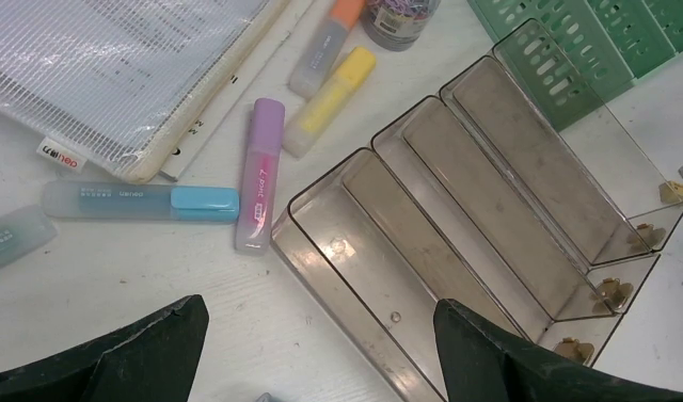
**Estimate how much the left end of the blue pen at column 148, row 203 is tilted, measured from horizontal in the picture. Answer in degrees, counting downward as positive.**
-2

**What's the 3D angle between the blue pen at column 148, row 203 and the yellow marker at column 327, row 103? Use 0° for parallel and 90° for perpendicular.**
55 degrees

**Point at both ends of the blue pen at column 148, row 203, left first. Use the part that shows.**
column 42, row 199 and column 238, row 206

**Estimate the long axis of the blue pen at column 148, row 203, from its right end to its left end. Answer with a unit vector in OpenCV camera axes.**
[-0.98, -0.04, -0.20]

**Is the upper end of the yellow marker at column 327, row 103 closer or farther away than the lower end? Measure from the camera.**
farther away

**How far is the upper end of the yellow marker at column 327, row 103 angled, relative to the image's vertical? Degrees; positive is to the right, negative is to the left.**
39

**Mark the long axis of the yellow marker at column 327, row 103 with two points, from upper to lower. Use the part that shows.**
column 369, row 51 and column 288, row 152

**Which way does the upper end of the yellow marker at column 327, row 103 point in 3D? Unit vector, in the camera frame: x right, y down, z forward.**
[0.54, -0.75, 0.39]

